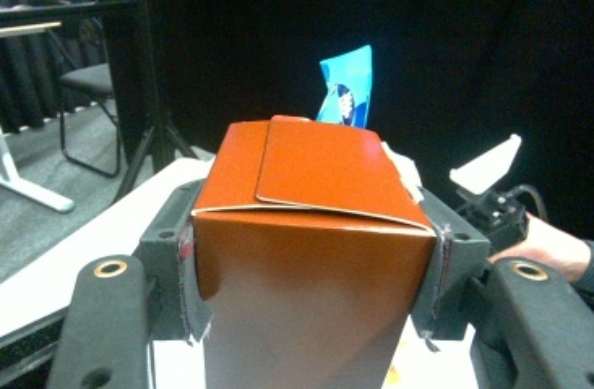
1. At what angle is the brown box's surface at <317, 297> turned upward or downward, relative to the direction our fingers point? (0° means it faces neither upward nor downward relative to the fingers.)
9 deg downward
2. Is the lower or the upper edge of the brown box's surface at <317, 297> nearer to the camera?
the upper edge
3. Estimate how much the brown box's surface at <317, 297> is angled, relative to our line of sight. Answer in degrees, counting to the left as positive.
-6
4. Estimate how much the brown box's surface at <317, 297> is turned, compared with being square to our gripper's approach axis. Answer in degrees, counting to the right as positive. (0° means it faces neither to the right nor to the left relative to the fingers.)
-2
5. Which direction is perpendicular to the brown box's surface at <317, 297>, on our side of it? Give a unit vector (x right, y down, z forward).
[0.04, 0.44, -0.90]
